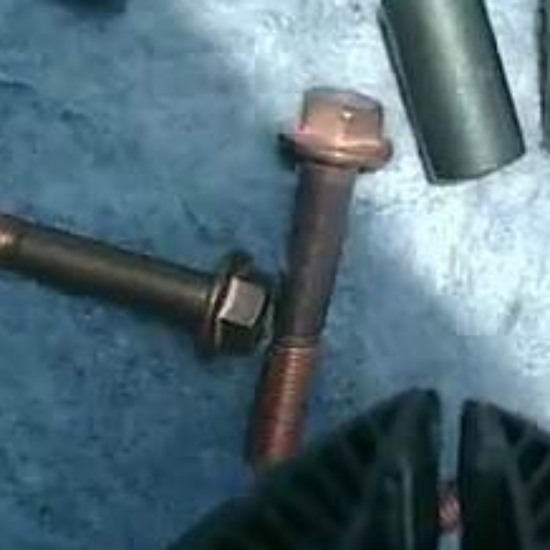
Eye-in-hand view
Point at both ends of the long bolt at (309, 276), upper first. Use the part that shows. (350, 91) and (266, 467)
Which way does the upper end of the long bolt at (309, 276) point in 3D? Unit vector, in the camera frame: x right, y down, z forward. x=0.18, y=-0.90, z=-0.39
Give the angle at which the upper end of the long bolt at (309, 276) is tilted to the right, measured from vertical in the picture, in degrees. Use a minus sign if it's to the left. 13
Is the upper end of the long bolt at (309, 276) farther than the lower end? No.
